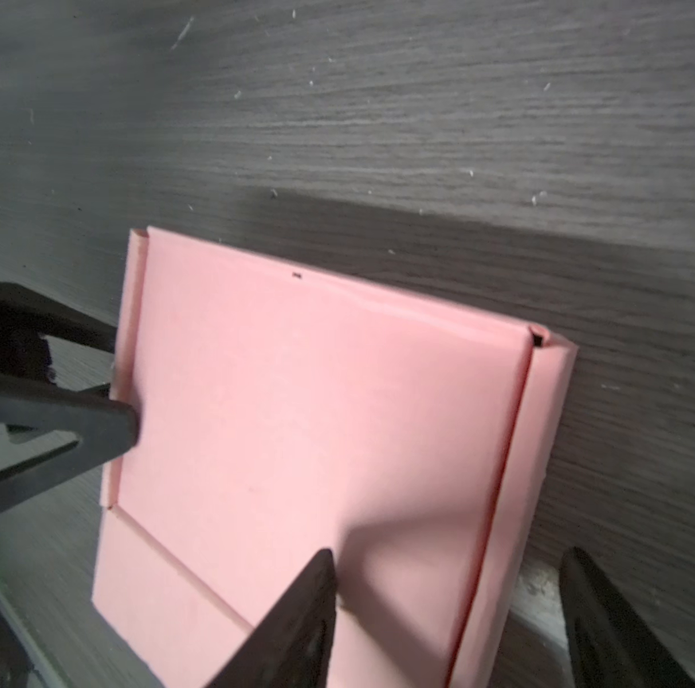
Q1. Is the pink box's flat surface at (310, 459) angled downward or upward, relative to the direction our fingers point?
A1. up

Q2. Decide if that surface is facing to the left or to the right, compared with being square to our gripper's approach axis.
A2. left

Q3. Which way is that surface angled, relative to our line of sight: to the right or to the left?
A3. left

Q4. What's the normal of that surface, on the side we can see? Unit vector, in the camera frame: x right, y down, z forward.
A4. [-0.66, -0.03, -0.75]

